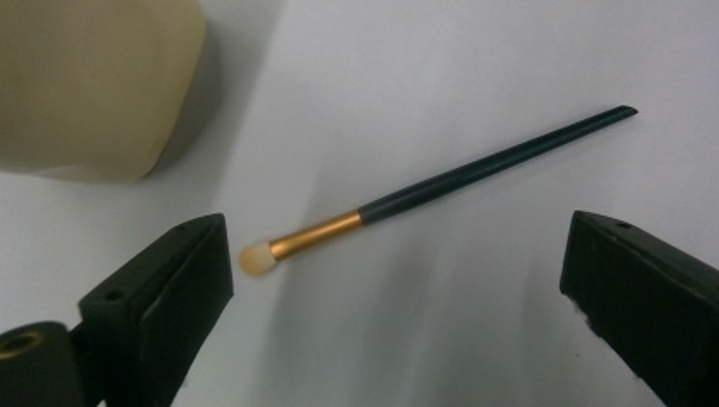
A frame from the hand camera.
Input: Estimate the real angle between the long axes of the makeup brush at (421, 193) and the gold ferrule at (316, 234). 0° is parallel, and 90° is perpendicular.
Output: 2°
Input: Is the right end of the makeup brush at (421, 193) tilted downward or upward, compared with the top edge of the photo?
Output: up
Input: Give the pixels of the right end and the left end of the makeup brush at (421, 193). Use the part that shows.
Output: (635, 107) and (240, 264)
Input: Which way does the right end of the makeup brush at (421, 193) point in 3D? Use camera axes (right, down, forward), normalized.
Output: [0.93, -0.37, -0.03]
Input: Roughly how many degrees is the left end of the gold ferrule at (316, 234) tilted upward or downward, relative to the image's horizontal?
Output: 21° down
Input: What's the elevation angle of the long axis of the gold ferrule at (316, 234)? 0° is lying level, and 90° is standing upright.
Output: 1°
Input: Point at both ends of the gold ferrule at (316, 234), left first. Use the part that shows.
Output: (271, 252) and (360, 217)
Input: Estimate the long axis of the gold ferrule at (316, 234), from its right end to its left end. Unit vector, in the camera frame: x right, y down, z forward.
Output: [-0.93, 0.36, 0.06]
